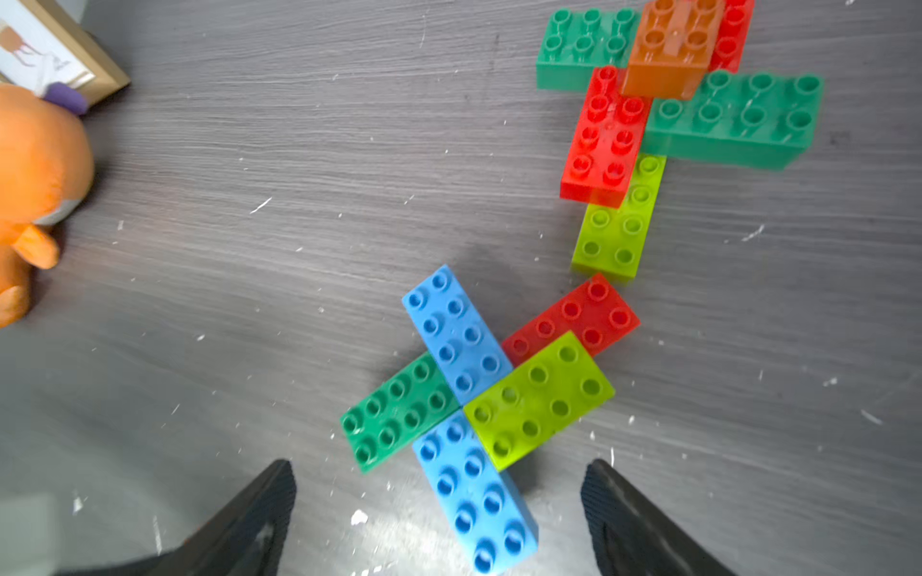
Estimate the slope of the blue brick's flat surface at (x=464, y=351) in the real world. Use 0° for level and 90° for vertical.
6 deg
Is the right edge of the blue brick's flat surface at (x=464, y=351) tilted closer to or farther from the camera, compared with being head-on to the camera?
closer to the camera
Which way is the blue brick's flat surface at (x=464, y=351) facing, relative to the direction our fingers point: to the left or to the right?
to the left
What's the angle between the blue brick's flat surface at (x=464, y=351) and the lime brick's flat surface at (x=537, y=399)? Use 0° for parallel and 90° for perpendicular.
4 deg
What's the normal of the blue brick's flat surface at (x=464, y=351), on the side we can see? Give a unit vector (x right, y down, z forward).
x=-0.17, y=-0.26, z=-0.95
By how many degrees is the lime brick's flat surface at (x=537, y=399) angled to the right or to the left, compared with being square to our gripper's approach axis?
to the left by 17 deg
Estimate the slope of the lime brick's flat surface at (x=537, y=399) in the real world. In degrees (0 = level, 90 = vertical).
4 deg
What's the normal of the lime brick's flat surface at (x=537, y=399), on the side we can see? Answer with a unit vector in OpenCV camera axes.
x=-0.19, y=-0.19, z=-0.96
